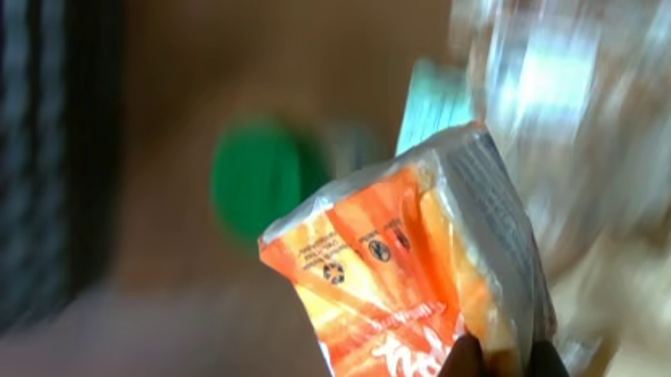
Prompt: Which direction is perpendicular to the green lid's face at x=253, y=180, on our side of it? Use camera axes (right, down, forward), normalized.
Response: [-0.65, 0.10, -0.75]

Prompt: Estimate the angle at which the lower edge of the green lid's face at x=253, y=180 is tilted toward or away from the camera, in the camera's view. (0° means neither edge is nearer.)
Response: Away by 7°

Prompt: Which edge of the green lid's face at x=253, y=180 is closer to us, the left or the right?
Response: Right

